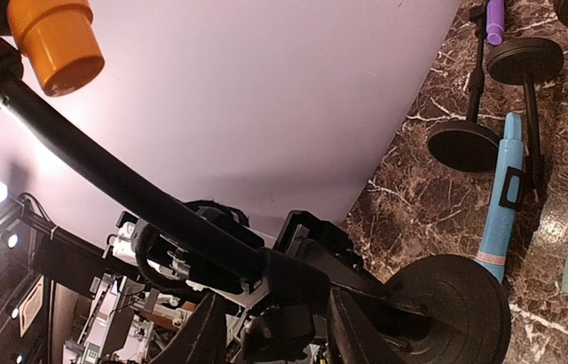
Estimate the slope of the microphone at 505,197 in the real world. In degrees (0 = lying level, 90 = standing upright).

9 degrees

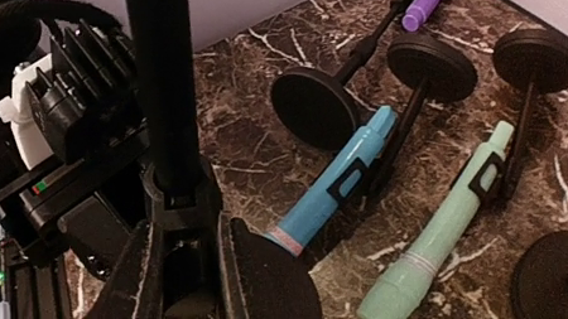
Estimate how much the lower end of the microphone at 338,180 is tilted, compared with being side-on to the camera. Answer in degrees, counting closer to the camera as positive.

14

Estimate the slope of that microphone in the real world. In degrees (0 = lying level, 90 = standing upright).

10 degrees

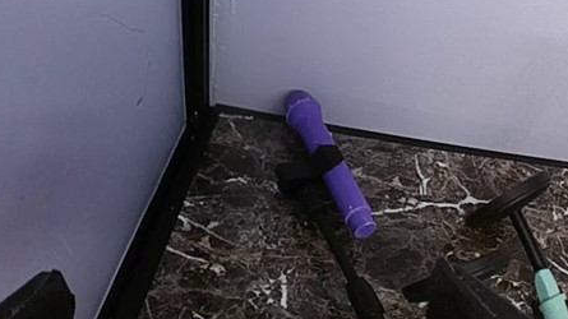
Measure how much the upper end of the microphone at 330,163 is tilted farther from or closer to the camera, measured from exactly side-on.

40 degrees farther from the camera

